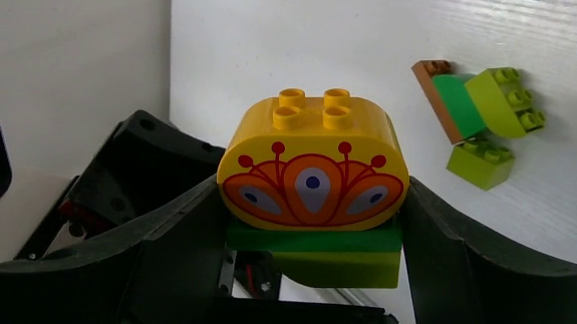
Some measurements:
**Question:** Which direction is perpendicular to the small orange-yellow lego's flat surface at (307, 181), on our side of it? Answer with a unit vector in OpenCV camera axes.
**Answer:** [-0.15, 0.55, -0.82]

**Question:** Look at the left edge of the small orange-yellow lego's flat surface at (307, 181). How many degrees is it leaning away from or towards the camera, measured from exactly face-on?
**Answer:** away by 8°

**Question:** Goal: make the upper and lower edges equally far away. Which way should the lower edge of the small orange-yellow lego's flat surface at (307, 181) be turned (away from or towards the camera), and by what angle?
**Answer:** turn it towards the camera by 37°

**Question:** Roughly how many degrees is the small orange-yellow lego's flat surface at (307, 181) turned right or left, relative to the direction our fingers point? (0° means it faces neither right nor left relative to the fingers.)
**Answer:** left by 3°

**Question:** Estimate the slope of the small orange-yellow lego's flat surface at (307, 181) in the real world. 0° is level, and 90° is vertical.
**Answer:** 46°

